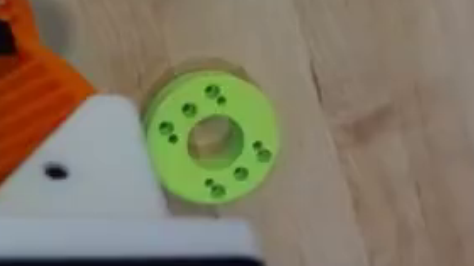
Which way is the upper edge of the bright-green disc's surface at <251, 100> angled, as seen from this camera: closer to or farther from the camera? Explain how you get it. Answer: Normal (right, down, forward): x=0.40, y=0.32, z=-0.86
Result: Closer
